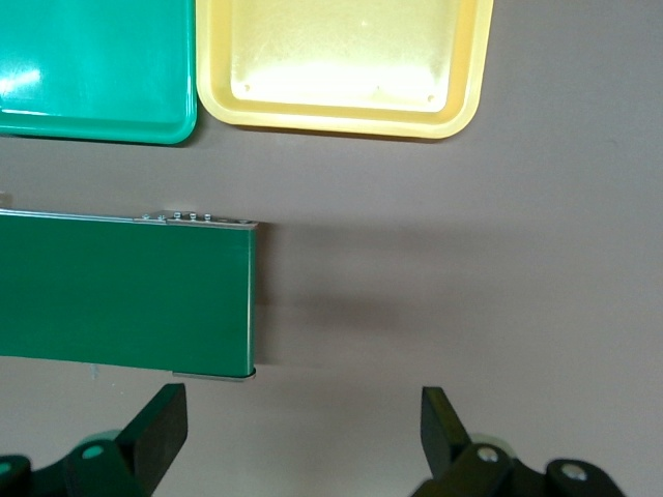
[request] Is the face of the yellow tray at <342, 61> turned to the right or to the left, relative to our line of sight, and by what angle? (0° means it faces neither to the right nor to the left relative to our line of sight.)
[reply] 2° to the left.
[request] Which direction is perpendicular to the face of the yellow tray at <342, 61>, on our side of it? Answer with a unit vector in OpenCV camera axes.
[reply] (-0.07, 0.24, -0.97)
